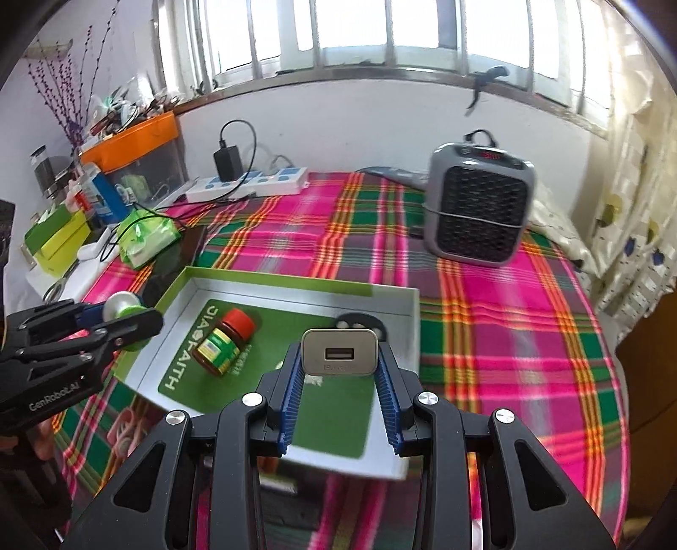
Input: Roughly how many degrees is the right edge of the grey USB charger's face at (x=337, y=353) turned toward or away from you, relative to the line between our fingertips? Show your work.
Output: Normal (right, down, forward): x=-0.02, y=-0.16, z=-0.99
Line between the fingertips: x=1.00, y=0.00, z=0.01
Result: toward me by 2 degrees
